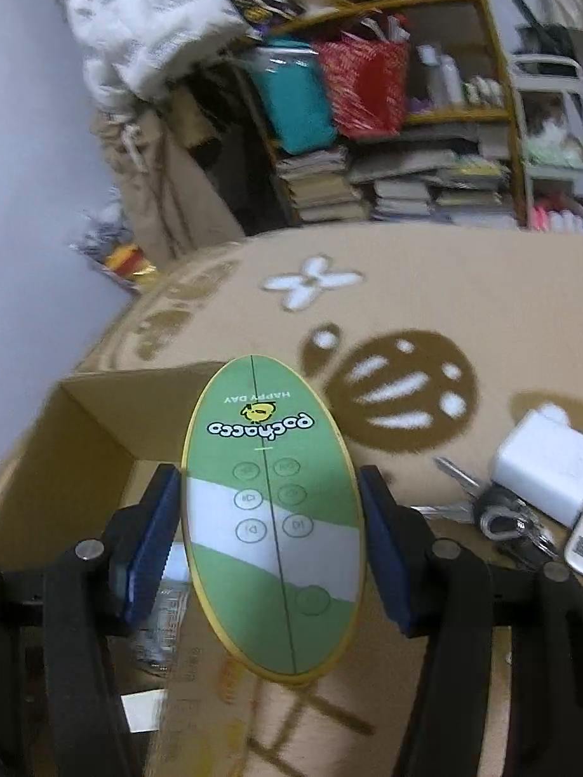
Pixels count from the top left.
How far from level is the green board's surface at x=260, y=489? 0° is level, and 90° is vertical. 19 degrees.
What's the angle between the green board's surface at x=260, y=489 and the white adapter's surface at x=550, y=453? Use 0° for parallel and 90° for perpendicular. 15 degrees.
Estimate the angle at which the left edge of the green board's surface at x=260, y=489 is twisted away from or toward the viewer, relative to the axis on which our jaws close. 2 degrees away.
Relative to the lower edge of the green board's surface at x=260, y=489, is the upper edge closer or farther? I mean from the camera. Farther.
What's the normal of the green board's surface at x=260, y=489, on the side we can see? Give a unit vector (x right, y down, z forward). x=0.01, y=-0.72, z=-0.69
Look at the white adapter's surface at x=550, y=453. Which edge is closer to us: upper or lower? Lower.
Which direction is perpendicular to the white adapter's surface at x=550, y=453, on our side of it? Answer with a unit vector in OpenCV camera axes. x=-0.22, y=-0.78, z=-0.59
